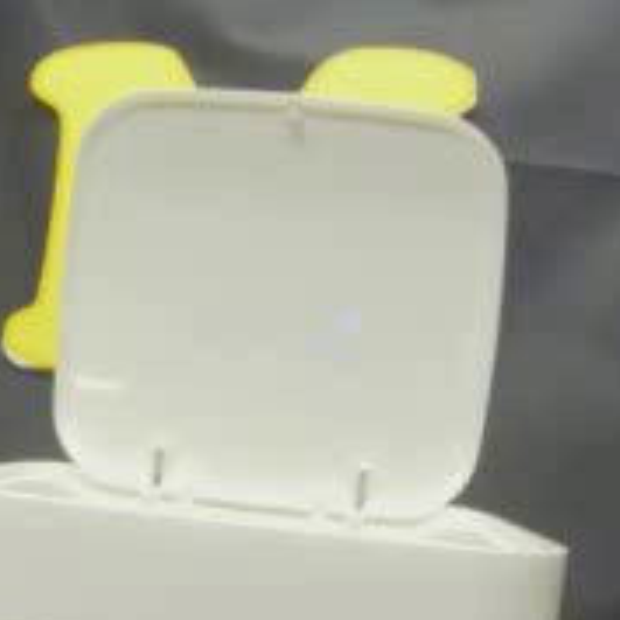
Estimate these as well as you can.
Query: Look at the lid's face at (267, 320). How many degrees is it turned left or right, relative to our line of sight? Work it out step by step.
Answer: Normal (right, down, forward): (-0.02, -0.07, -1.00)
Result: Left by 4°.
